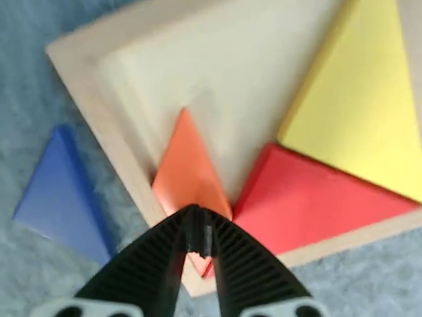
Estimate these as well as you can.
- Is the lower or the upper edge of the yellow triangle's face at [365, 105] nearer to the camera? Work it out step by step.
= Normal (right, down, forward): [0.00, 0.35, -0.94]
Result: the upper edge
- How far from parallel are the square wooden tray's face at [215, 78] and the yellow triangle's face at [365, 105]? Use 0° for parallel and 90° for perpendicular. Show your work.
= Normal (right, down, forward): [-0.01, 0.37, -0.93]
Other normal: [0.00, 0.35, -0.94]
Result: 1 degree
